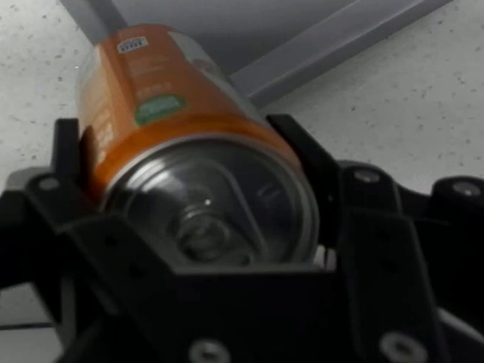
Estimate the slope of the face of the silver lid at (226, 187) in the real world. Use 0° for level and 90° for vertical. 17 deg
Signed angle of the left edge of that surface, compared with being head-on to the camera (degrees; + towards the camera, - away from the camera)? 16
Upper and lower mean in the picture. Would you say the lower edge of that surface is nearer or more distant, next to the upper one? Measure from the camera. more distant
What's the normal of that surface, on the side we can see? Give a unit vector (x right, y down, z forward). [0.29, 0.31, -0.91]
